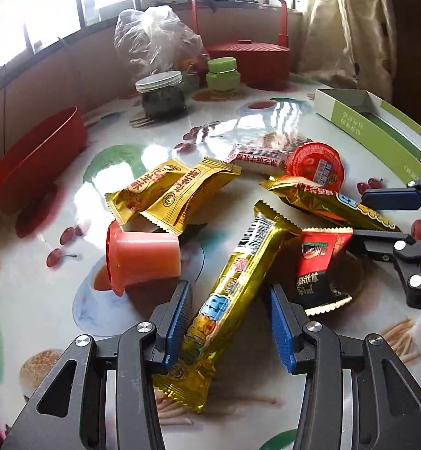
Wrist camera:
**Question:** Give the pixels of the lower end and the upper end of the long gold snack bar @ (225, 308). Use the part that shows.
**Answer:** (171, 404) and (274, 207)

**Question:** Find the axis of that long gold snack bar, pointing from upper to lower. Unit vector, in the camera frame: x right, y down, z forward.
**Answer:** x=-0.48, y=0.78, z=-0.39

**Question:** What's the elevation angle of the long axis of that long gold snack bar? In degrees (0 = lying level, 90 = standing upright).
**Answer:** 5°

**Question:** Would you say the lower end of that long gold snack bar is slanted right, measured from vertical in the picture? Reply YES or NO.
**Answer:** NO

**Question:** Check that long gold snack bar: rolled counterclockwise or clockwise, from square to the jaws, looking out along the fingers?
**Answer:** clockwise

